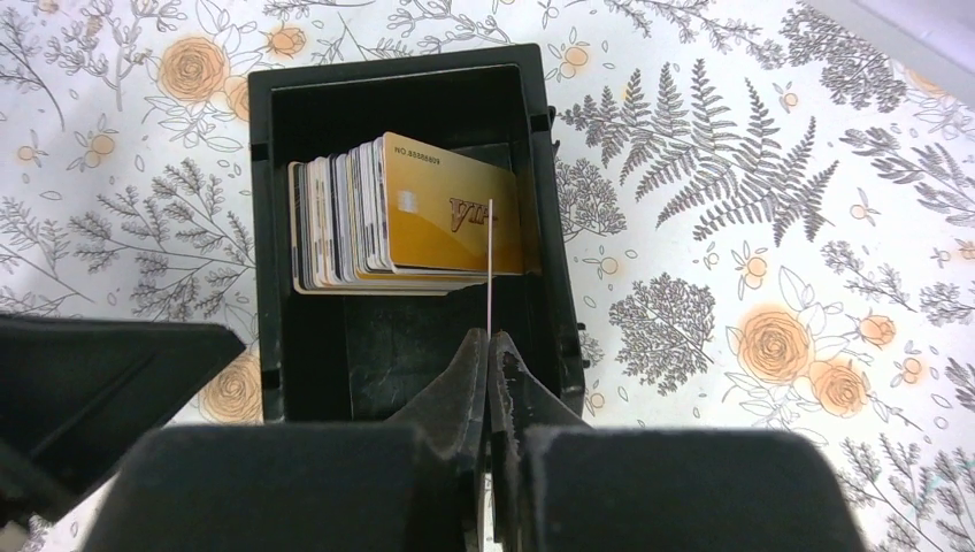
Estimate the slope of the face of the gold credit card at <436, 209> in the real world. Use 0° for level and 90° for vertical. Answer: 44 degrees
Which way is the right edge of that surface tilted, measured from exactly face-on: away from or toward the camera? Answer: Away
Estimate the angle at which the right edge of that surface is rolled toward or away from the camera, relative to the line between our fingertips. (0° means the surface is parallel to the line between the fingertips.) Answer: 45 degrees away
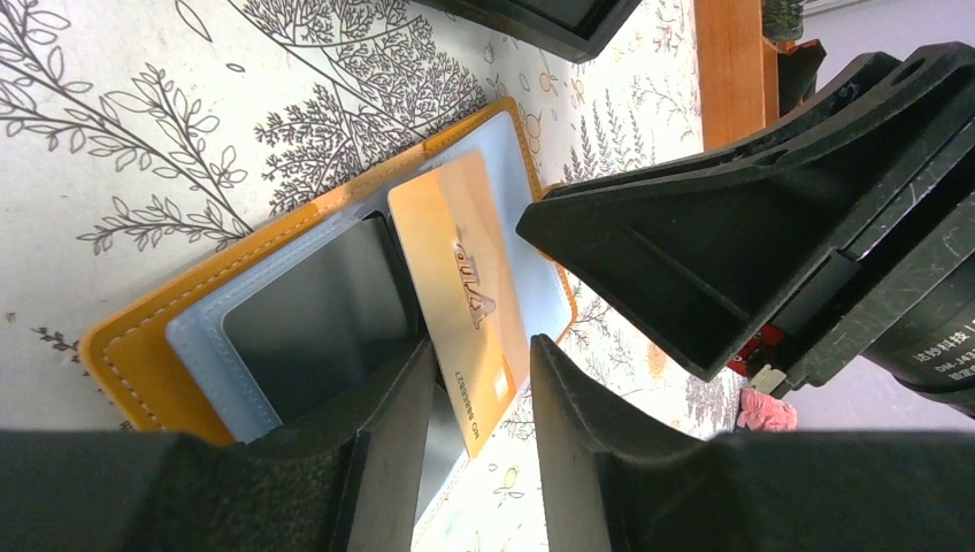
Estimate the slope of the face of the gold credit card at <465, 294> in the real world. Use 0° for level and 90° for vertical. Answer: 7 degrees
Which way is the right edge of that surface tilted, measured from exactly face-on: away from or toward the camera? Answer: Away
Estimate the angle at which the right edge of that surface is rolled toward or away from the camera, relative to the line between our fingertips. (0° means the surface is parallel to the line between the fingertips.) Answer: 59 degrees away
